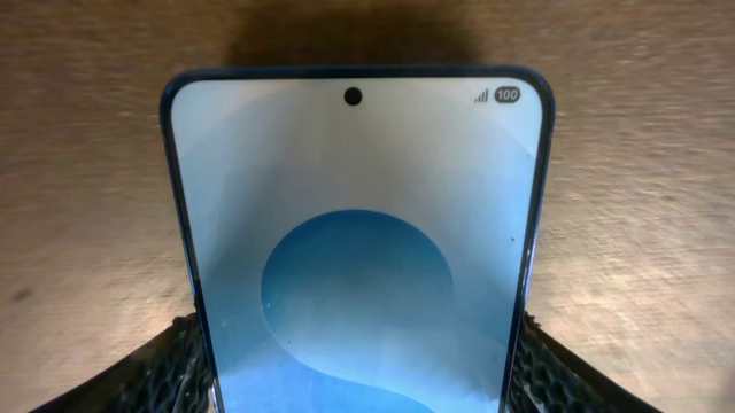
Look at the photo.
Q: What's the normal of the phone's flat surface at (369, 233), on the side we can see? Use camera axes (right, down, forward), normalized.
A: (-0.01, 0.31, -0.95)
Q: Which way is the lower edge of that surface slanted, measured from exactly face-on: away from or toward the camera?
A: Away.
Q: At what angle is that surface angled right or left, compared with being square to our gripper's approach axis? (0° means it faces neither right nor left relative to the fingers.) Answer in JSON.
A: {"direction": "none", "degrees": 0}
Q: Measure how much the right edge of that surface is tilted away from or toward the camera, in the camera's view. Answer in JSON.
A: {"direction": "none", "degrees": 0}
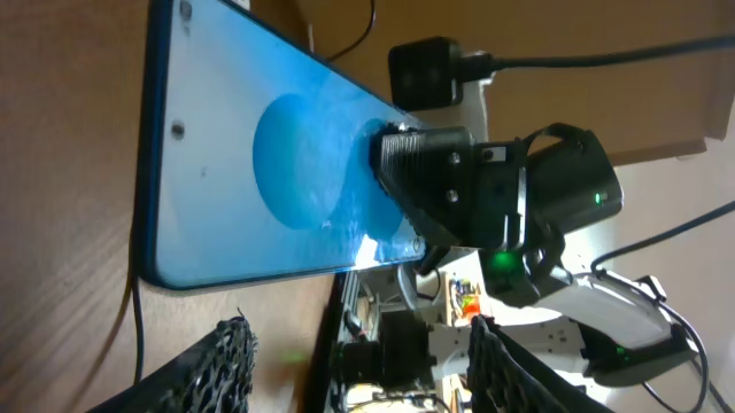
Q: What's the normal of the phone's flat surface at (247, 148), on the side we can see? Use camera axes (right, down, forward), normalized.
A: (0.88, 0.02, -0.48)
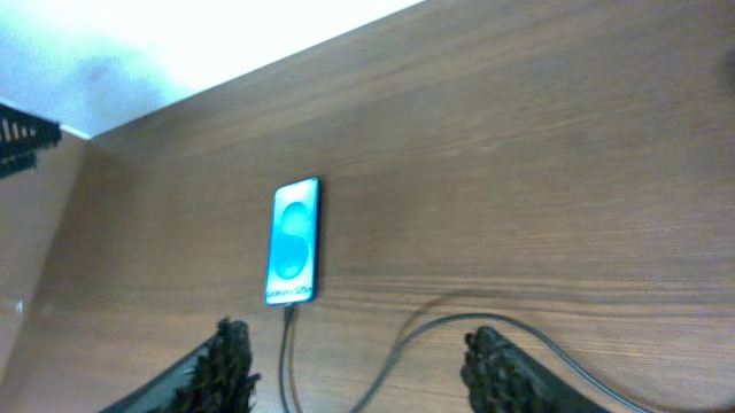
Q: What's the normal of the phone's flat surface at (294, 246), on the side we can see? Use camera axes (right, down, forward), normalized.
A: (-0.50, -0.33, -0.80)
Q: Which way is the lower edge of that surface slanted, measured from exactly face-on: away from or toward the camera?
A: Toward.
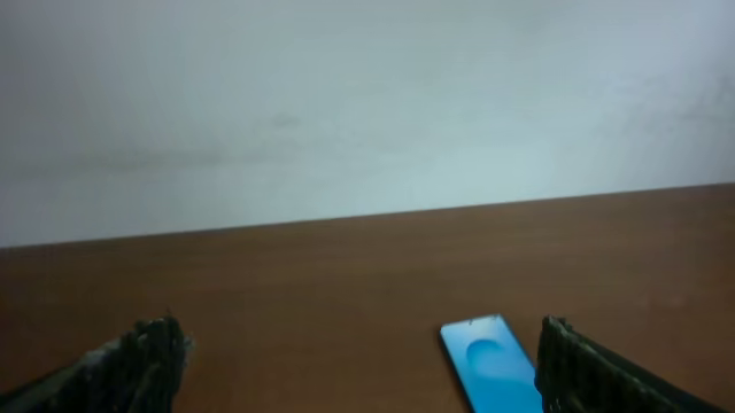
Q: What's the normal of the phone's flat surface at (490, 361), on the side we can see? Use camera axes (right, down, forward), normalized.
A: (-0.06, -0.84, -0.53)
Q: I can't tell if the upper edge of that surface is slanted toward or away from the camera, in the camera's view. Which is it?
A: Away.
